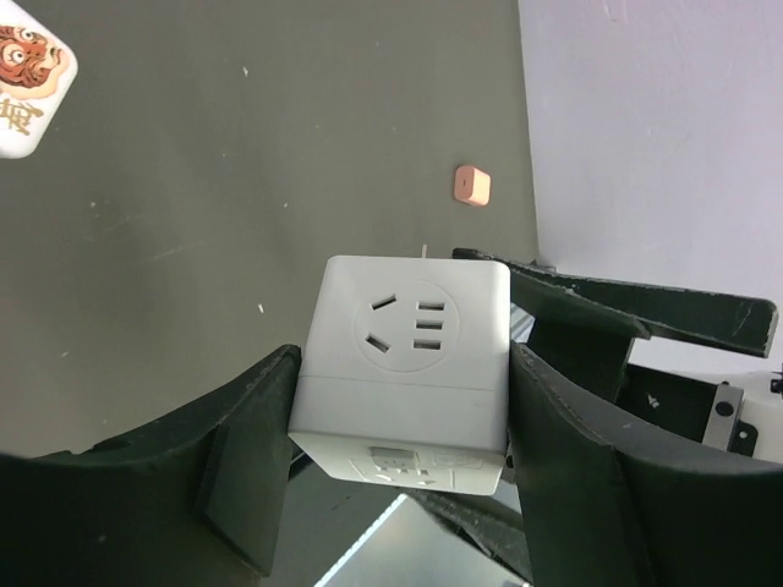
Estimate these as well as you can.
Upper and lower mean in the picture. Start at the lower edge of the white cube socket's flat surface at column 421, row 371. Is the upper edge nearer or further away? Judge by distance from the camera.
further away
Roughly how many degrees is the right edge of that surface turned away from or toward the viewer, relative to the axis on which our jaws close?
5 deg toward
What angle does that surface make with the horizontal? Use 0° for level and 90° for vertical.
66 deg
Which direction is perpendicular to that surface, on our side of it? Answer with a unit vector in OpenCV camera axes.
[-0.12, -0.54, -0.84]
